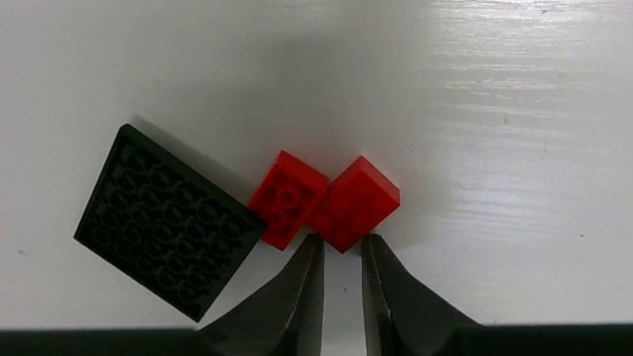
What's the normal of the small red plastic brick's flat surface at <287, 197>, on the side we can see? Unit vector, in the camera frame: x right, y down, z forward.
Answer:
[-0.14, 0.44, -0.89]
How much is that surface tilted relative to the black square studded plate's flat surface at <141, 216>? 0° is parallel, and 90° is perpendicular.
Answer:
3 deg
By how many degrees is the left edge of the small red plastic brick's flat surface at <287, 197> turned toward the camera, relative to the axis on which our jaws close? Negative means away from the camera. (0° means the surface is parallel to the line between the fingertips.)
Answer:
-5
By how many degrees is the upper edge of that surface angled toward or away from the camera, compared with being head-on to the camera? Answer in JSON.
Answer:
{"direction": "toward", "degrees": 29}
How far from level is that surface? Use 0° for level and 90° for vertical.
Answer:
2 deg
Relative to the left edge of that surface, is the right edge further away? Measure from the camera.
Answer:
No
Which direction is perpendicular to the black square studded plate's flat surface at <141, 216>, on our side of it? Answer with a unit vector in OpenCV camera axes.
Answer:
[-0.20, 0.44, -0.87]
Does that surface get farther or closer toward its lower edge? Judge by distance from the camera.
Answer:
Farther
